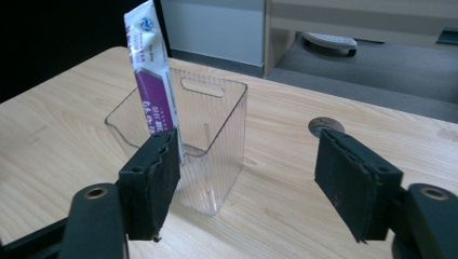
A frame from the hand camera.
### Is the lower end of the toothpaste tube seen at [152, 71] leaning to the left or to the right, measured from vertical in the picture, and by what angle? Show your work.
Ends: lower [165, 131]; upper [136, 1]
Result: 13 degrees right.

